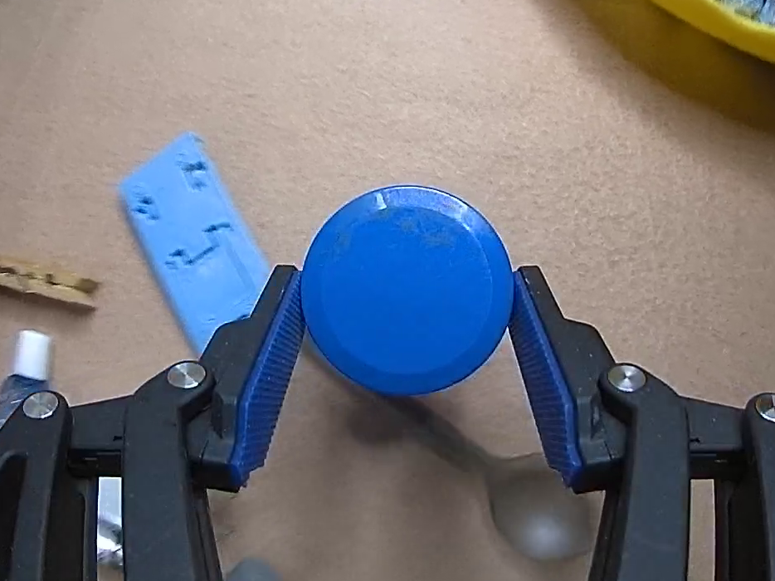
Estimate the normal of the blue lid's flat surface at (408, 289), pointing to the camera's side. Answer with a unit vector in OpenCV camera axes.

x=-0.09, y=0.04, z=-1.00

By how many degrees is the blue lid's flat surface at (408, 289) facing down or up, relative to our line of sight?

Down by 2°

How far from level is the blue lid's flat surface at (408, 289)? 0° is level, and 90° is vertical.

11°

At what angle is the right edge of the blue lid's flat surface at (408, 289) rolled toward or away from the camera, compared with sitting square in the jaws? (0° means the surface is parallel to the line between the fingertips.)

Toward by 3°

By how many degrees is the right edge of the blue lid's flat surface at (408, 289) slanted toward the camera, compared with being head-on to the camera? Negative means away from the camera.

3

